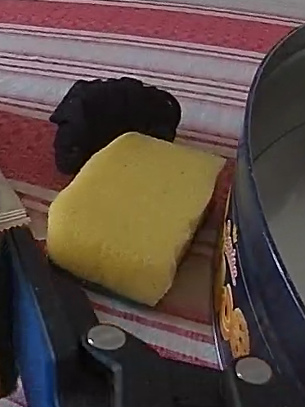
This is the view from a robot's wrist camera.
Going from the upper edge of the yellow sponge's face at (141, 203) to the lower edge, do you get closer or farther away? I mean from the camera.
Closer
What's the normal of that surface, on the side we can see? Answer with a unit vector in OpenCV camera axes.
(0.06, -0.68, -0.73)
